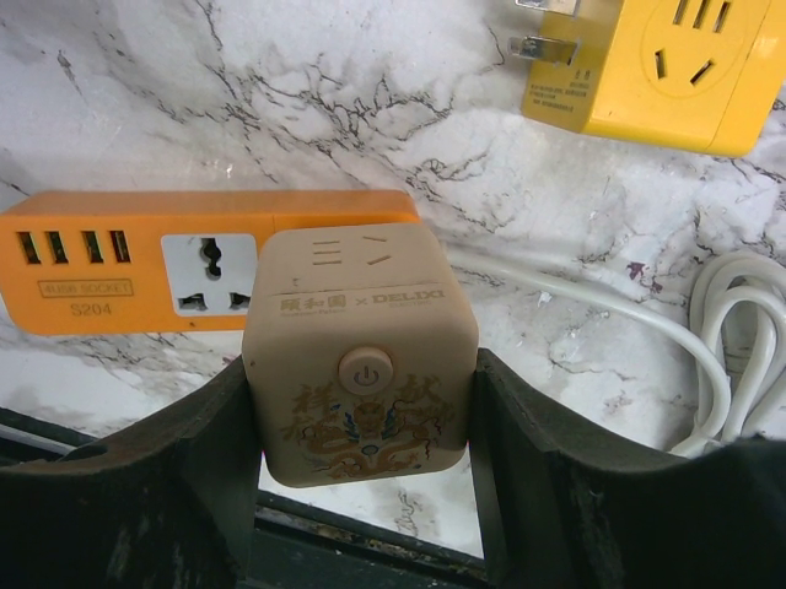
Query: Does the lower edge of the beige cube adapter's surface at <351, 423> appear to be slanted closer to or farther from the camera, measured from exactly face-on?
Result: farther
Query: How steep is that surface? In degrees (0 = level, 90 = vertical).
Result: 2°
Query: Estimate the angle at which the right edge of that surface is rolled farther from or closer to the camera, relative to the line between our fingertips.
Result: farther by 8°
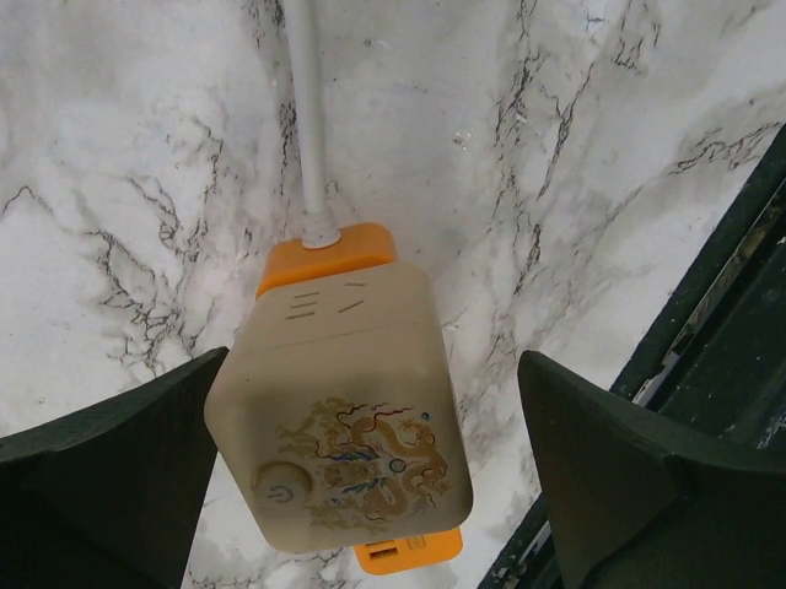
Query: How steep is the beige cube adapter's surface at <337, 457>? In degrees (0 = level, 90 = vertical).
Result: 10°
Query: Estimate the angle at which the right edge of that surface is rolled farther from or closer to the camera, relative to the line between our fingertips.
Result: farther by 1°
